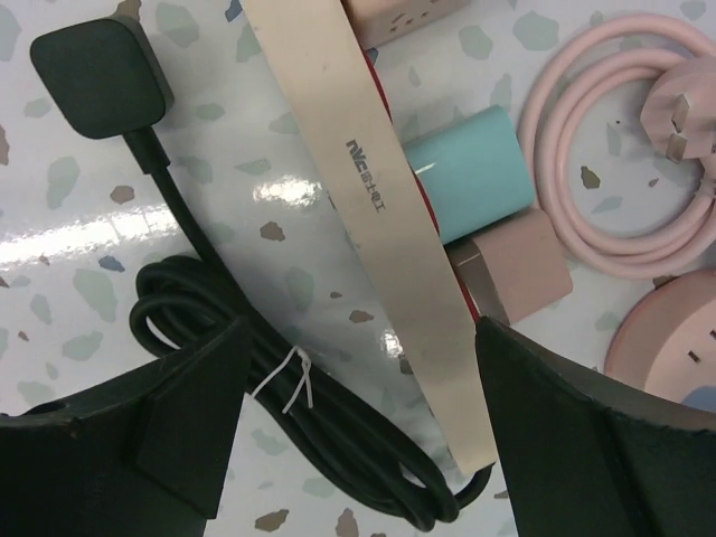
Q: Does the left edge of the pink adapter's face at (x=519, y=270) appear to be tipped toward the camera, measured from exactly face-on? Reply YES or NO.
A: YES
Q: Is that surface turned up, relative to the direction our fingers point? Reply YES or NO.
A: YES
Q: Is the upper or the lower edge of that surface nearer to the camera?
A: The upper edge.
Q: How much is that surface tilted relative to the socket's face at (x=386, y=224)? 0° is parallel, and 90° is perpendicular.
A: 5 degrees.
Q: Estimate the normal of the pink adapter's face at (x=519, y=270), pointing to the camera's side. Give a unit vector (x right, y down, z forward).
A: [0.13, 0.18, -0.98]
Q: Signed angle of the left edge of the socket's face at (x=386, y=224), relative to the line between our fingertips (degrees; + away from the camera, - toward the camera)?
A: -4
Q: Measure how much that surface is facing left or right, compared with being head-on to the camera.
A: 7 degrees right.
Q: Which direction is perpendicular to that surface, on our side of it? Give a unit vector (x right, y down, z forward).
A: [0.05, 0.23, -0.97]
